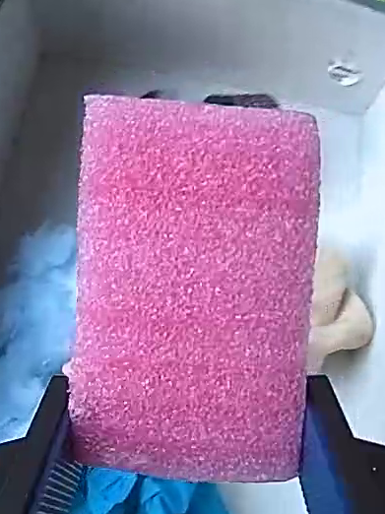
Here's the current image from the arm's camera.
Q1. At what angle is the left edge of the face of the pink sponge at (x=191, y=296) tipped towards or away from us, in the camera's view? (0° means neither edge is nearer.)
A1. towards by 3 degrees

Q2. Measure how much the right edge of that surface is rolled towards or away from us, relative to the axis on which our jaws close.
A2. away by 2 degrees

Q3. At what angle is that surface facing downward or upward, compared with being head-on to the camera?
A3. down by 7 degrees

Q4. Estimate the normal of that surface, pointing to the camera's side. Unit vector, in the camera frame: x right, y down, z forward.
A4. x=0.06, y=0.06, z=-1.00

